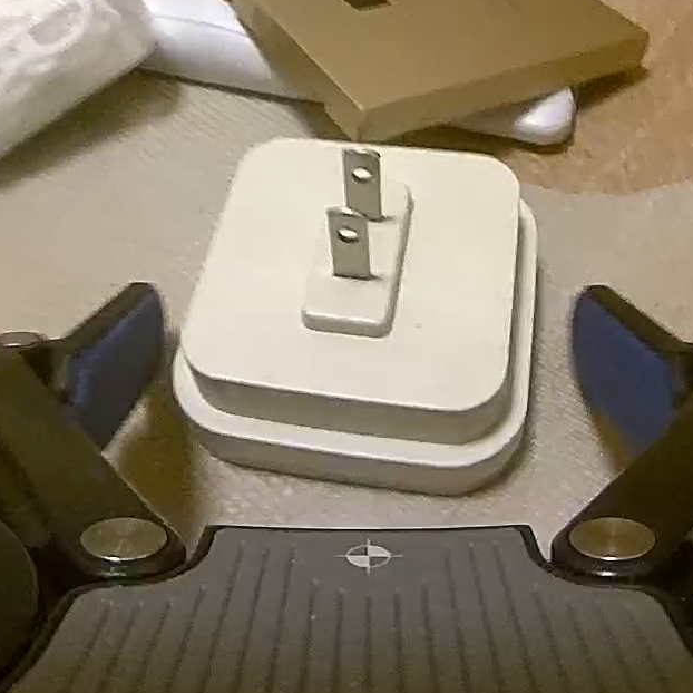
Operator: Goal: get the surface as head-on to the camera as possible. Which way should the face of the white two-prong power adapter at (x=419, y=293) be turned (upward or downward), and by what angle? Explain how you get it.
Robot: Normal (right, down, forward): (-0.09, -0.42, -0.90)
Result: turn it 28 degrees downward
